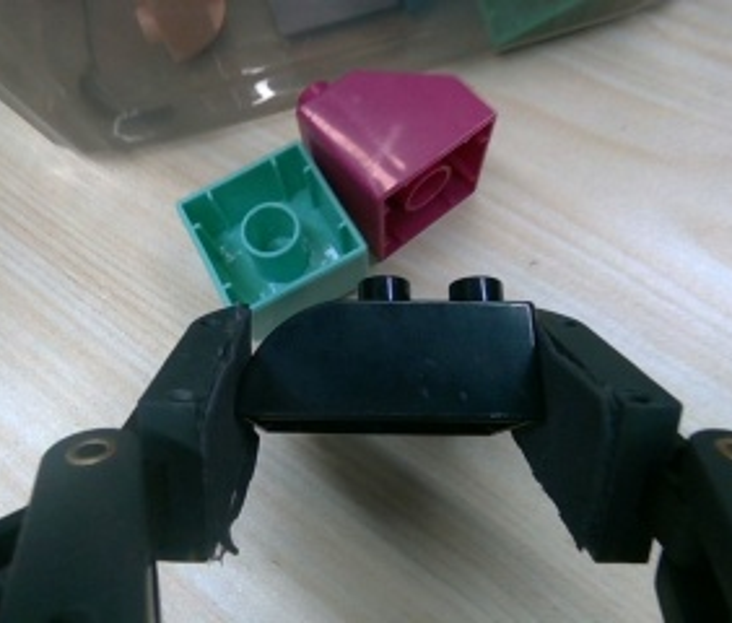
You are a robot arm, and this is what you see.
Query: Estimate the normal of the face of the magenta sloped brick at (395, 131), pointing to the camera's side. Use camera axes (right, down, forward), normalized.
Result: (-0.04, -0.30, -0.95)
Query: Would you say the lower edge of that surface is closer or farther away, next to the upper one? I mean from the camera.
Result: closer
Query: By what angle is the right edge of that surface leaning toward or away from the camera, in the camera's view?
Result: 0°
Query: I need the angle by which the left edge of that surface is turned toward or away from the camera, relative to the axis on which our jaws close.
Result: away by 6°
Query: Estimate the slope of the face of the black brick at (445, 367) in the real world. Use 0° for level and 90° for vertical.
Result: 14°
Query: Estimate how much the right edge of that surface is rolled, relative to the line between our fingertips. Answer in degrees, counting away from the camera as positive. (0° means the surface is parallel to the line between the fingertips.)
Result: 8
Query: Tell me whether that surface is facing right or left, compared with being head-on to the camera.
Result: right
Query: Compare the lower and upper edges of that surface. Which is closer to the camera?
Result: lower
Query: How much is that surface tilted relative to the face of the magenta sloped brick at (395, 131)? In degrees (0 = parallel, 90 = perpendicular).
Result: 14°
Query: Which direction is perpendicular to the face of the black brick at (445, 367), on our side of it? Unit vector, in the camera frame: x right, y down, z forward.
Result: (0.20, -0.34, -0.92)
